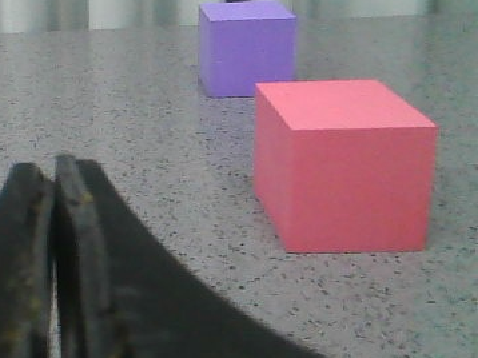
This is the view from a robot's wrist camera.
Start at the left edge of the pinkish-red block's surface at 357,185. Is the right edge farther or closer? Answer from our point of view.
Farther.
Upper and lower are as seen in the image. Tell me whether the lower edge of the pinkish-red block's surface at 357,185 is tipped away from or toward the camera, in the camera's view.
Away from the camera.
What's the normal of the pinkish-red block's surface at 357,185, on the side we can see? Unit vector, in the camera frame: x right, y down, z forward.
[0.19, 0.46, -0.87]
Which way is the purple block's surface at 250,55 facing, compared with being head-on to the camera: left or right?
Right.
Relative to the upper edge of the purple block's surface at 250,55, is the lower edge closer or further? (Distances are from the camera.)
Further.
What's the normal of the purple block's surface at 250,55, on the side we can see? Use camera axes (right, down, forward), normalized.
[0.20, 0.47, -0.86]
